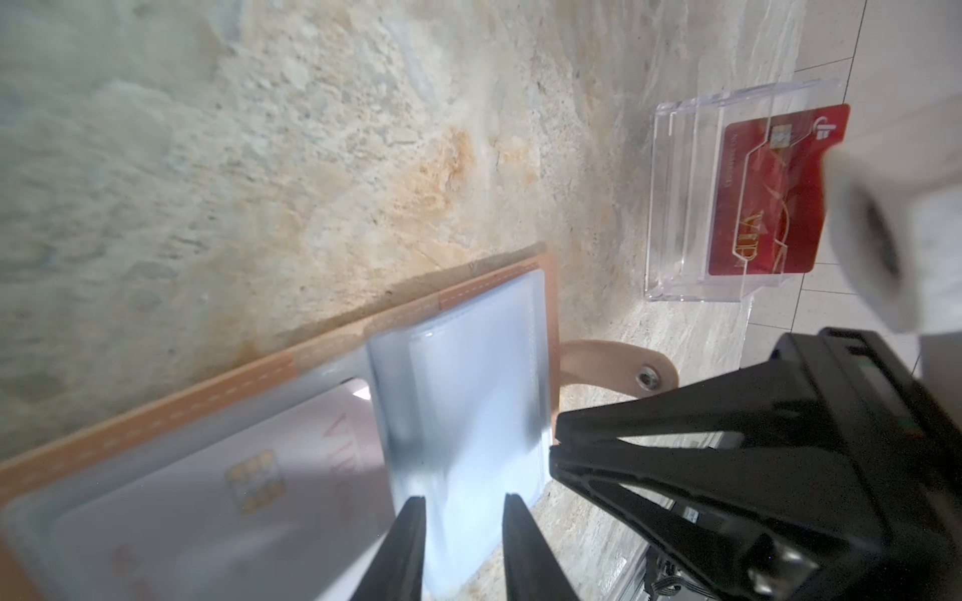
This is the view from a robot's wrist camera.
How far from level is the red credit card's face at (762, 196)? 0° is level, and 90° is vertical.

70 deg.

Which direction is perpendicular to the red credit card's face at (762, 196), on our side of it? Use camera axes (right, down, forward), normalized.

[-0.43, 0.25, -0.87]

